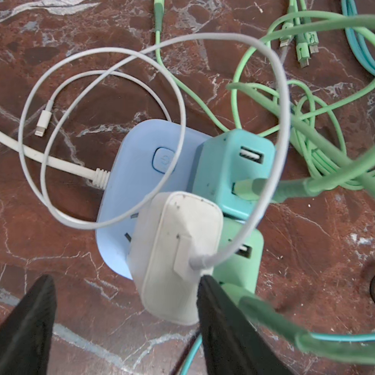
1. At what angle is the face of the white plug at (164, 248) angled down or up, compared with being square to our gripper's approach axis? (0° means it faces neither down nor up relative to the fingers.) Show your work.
Normal (right, down, forward): [0.30, -0.08, -0.95]
Fingers: [-0.21, -0.58, 0.79]
Result: Up by 40°
